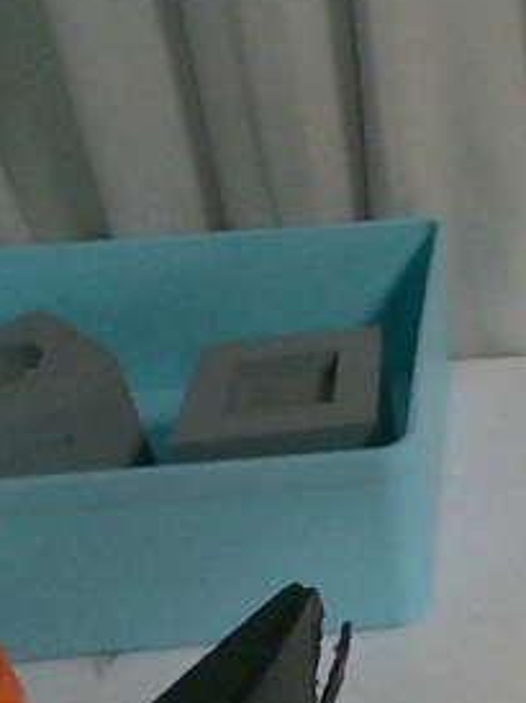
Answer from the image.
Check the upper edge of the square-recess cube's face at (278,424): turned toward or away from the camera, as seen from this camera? away
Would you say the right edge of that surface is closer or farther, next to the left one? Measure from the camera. closer
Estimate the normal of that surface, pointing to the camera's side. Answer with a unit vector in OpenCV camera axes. [-0.20, -0.86, -0.47]
